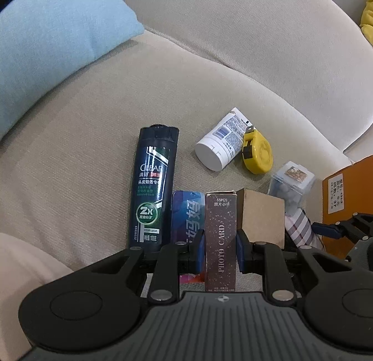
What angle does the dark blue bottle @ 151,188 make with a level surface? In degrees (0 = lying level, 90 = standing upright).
2 degrees.

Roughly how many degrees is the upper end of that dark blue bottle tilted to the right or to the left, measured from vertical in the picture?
5 degrees right.

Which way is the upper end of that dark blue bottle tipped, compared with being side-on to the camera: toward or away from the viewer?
Away.

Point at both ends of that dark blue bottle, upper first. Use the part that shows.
158,124 and 148,252

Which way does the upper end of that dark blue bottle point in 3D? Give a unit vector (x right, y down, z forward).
(0.03, -0.93, 0.36)

